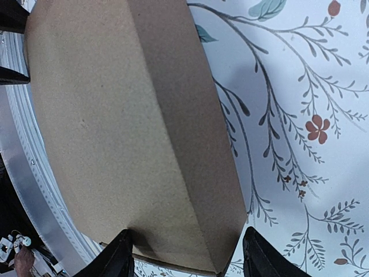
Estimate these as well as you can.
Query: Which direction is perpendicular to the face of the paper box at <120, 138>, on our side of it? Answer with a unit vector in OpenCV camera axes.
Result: [-0.47, 0.30, -0.83]
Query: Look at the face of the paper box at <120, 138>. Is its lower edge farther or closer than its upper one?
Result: Farther
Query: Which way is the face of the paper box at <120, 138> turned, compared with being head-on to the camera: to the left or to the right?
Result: Left
